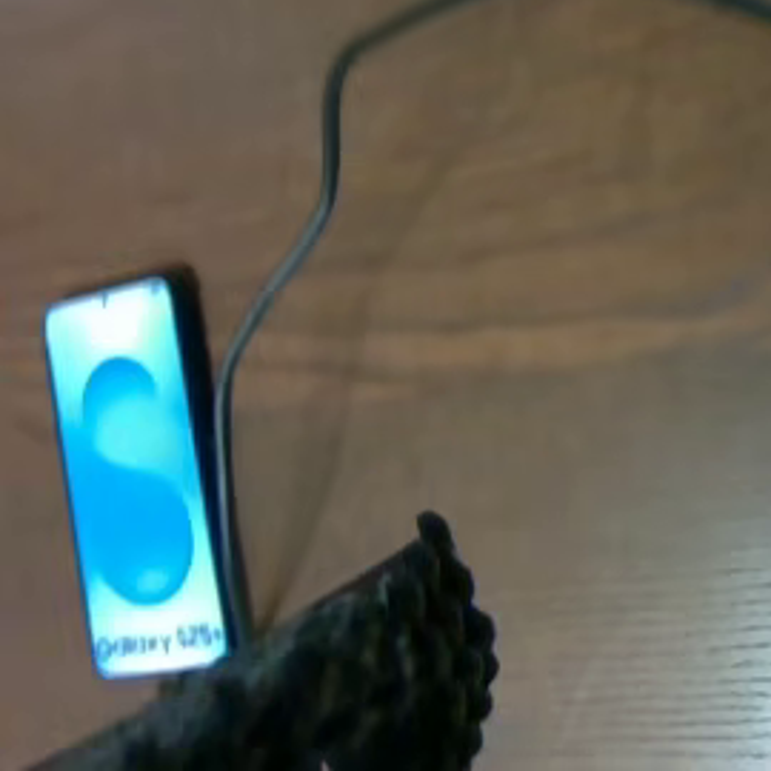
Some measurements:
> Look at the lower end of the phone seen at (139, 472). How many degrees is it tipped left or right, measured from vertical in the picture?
5 deg right.
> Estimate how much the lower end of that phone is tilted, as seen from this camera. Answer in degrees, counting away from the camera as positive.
6
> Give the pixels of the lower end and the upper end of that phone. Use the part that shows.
(156, 679) and (121, 274)
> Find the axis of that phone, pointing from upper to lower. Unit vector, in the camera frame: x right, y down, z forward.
(0.11, 0.99, 0.05)
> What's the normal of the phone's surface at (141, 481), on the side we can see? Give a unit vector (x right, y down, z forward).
(-0.69, 0.12, -0.71)
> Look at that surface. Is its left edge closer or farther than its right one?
Farther.
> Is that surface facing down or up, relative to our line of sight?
Down.
